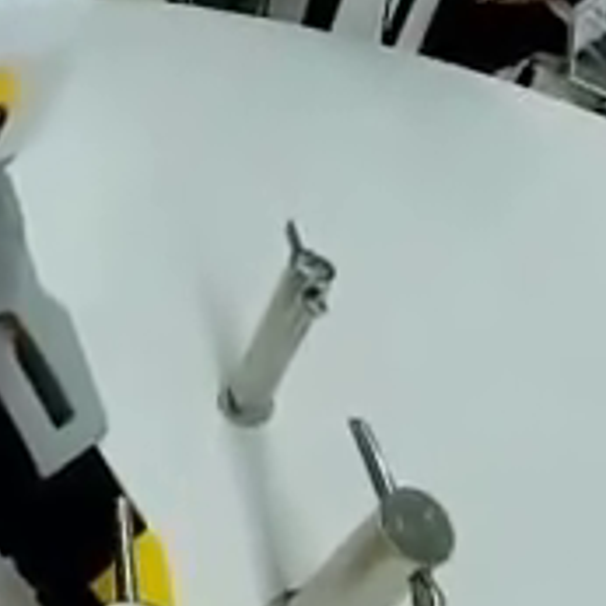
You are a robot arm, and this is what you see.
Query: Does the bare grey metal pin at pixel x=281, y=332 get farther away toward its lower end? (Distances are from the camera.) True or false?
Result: true
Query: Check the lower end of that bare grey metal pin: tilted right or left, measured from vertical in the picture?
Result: left
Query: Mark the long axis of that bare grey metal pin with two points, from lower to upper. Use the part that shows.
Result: x=234, y=420 and x=326, y=243
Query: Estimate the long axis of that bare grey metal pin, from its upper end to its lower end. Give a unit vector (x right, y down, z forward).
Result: x=-0.37, y=0.70, z=0.60
